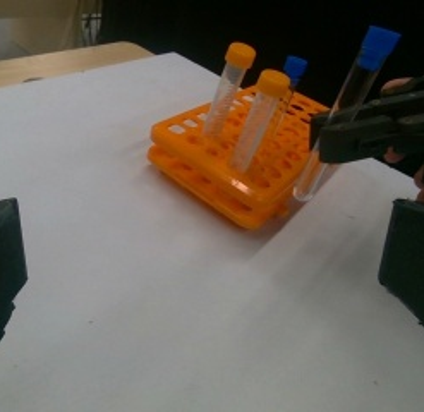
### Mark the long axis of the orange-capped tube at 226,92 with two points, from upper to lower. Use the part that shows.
245,43 and 209,137

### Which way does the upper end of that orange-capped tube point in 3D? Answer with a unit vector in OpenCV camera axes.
[0.30, -0.64, -0.70]

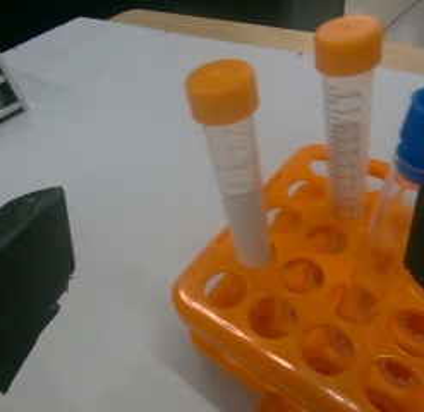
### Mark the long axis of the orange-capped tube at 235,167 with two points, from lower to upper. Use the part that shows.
255,268 and 214,61

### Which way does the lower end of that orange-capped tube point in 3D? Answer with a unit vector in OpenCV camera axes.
[0.19, 0.69, 0.70]

